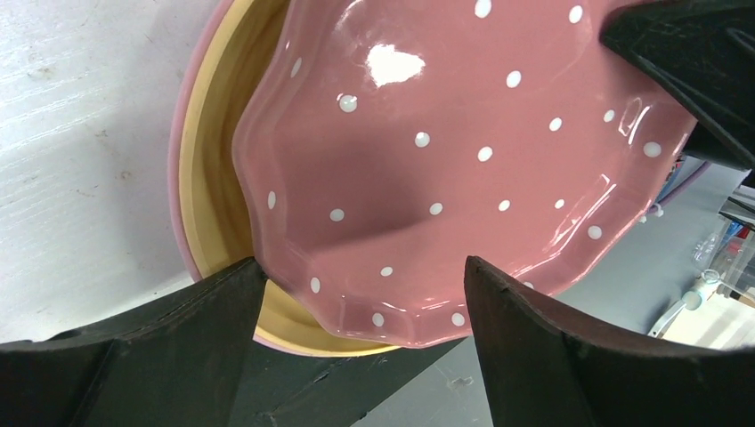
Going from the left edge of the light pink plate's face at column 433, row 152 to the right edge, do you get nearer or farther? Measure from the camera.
farther
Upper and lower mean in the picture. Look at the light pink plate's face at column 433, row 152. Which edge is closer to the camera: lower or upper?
upper
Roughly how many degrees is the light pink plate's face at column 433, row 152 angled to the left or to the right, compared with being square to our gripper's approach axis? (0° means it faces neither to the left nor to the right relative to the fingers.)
20° right
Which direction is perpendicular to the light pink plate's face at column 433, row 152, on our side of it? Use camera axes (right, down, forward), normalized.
x=0.32, y=0.51, z=-0.80
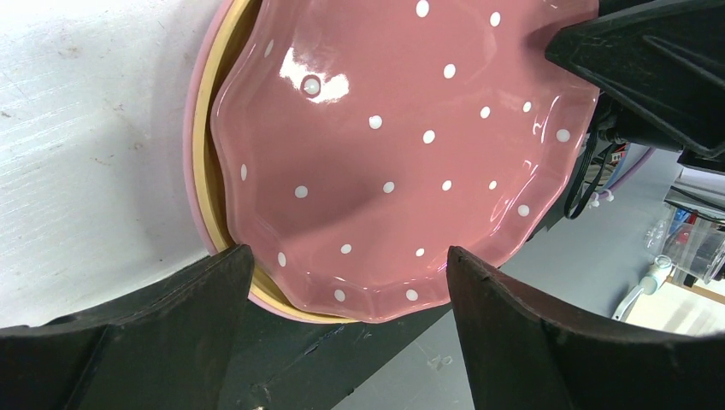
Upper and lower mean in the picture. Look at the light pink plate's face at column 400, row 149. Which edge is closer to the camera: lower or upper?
upper
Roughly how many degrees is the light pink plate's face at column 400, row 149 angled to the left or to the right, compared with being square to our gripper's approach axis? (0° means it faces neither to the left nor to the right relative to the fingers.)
27° right
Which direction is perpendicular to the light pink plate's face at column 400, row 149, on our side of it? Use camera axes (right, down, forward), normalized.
x=0.41, y=0.43, z=-0.80
